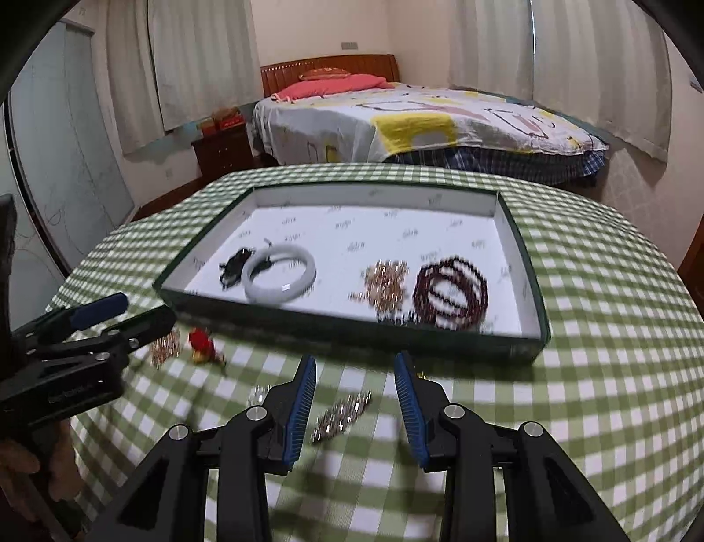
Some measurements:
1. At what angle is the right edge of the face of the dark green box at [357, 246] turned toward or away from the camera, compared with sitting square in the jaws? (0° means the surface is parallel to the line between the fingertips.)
Toward the camera by 6 deg
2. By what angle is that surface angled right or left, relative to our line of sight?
Left by 9 deg
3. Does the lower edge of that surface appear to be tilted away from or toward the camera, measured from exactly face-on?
Toward the camera
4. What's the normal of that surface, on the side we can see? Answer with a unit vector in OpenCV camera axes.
[-0.11, -0.76, -0.65]
